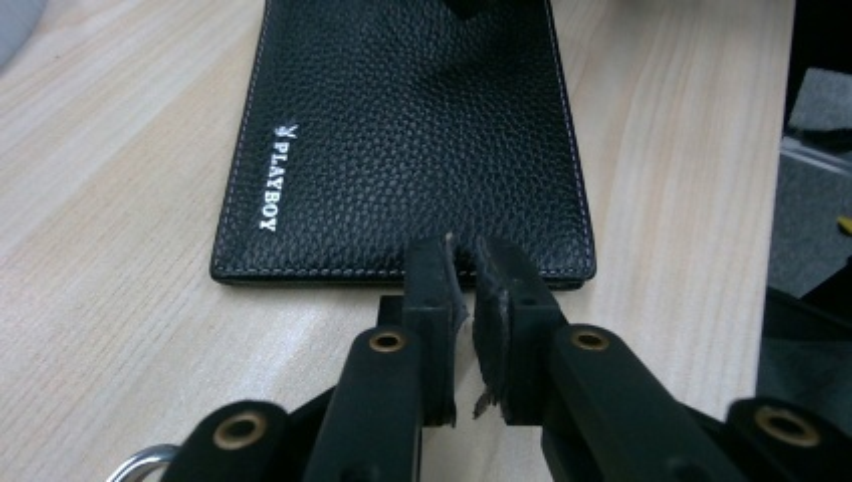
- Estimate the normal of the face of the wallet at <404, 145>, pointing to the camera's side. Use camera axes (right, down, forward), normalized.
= (0.07, -0.41, -0.91)
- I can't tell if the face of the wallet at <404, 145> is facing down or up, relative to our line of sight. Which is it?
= Up
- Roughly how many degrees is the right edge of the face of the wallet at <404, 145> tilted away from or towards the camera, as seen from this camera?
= 2° away
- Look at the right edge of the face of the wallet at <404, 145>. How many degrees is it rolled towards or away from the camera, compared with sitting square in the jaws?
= 4° away
